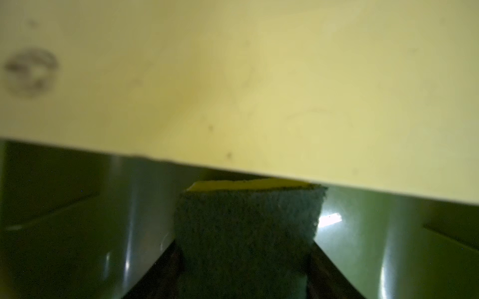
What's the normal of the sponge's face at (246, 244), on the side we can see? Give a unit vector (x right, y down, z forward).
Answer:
x=0.02, y=0.16, z=-0.99
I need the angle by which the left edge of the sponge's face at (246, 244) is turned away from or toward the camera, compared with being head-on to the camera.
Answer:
4 degrees toward.
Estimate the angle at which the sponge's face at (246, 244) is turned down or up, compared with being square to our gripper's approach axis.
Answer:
19 degrees up.
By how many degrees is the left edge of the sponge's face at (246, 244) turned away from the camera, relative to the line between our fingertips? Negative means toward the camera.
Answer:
-2
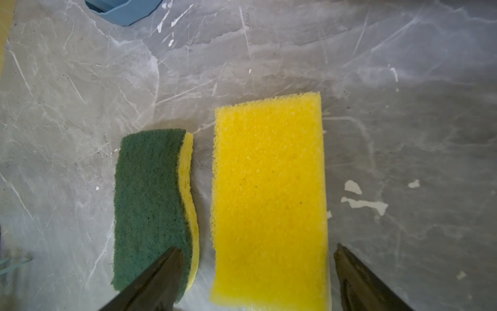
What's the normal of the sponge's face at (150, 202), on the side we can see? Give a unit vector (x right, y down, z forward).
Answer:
x=-0.30, y=-0.15, z=-0.94
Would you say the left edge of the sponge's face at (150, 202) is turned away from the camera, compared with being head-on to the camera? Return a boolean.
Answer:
True
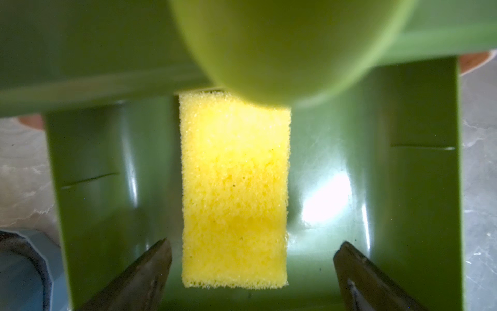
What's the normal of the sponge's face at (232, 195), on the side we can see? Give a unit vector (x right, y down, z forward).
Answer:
x=-0.05, y=0.01, z=-1.00
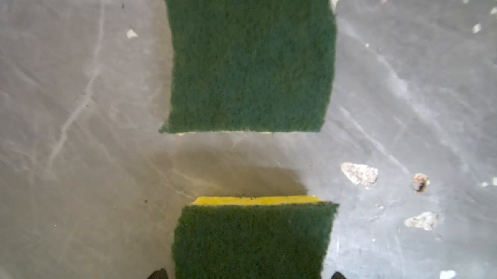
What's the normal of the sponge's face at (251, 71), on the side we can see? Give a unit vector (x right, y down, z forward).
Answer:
x=0.17, y=-0.07, z=-0.98
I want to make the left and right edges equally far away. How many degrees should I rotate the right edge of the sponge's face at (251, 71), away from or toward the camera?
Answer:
Turn it 11 degrees toward the camera.
